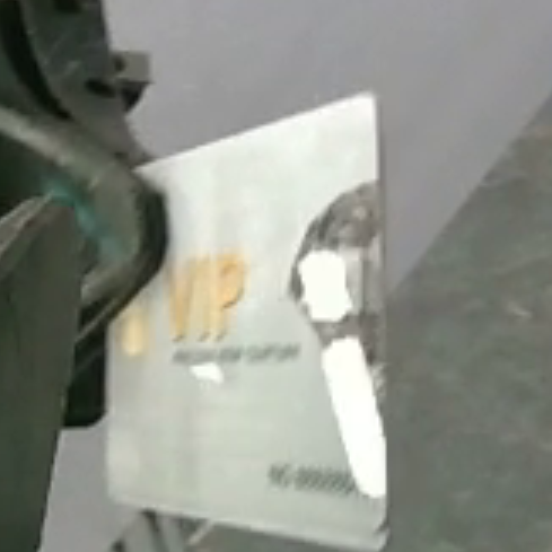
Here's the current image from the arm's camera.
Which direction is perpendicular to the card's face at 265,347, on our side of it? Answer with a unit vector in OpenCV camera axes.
x=-0.87, y=-0.03, z=-0.49
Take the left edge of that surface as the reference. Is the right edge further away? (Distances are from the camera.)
no
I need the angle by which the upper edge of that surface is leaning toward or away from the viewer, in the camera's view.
0°
